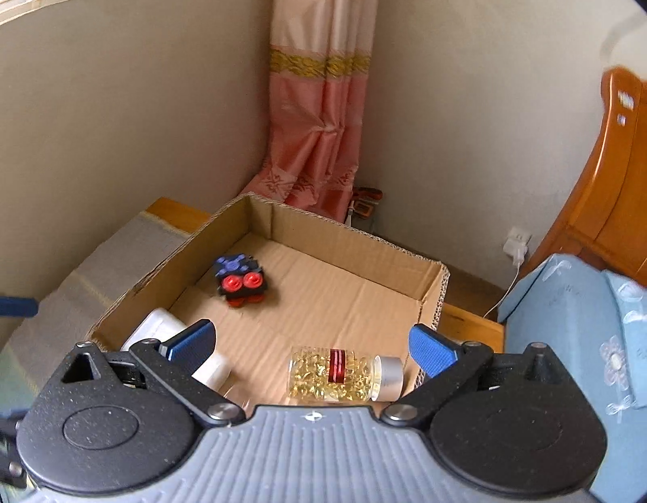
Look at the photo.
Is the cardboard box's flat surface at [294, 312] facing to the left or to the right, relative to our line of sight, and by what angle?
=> 6 deg right
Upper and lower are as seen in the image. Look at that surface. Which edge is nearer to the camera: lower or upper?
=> lower
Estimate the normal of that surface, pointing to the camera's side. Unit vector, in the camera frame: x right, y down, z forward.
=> (0.16, -0.72, -0.68)
